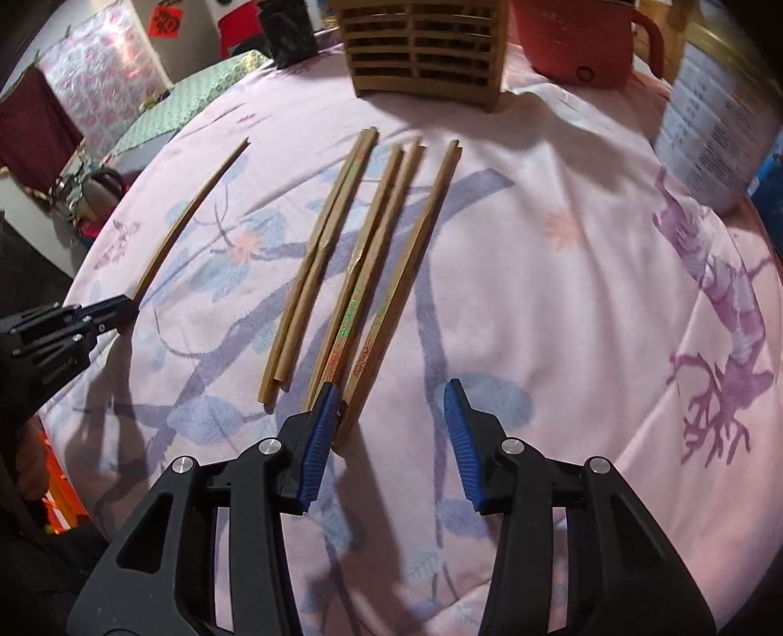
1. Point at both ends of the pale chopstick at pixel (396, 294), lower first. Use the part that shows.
(333, 448) and (459, 141)
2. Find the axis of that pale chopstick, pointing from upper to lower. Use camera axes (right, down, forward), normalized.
x=-0.35, y=0.87, z=-0.34
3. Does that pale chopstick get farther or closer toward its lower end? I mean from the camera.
closer
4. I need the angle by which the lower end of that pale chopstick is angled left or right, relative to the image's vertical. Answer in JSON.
{"direction": "left", "degrees": 22}
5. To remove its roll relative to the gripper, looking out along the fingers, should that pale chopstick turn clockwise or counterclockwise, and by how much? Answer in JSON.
{"turn": "counterclockwise", "degrees": 25}
